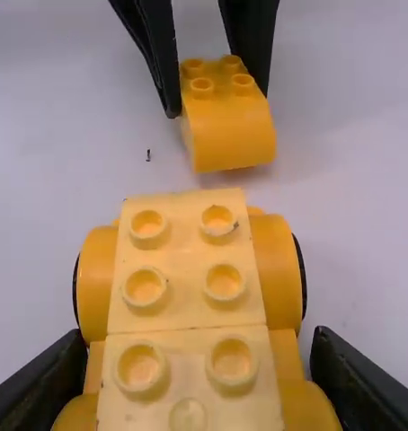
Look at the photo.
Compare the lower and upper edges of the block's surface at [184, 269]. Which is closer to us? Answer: lower
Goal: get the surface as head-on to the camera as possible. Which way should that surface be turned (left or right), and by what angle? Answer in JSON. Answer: {"turn": "right", "degrees": 7}
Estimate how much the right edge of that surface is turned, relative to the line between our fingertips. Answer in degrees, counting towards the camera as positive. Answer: 3
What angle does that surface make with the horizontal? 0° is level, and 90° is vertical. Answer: 2°
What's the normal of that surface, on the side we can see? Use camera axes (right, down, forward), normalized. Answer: (-0.05, -0.60, -0.80)
